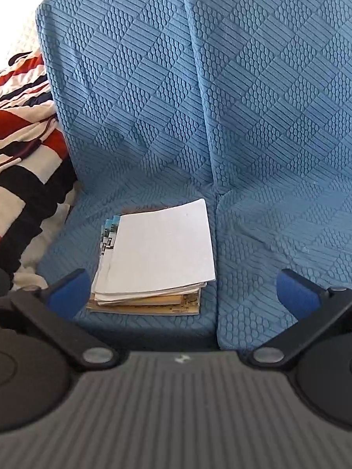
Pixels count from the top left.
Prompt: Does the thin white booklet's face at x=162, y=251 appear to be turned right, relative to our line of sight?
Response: No.

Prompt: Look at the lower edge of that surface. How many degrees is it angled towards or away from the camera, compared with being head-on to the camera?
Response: Towards by 44 degrees.

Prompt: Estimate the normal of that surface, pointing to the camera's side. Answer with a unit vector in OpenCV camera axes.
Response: [-0.22, -0.71, -0.67]

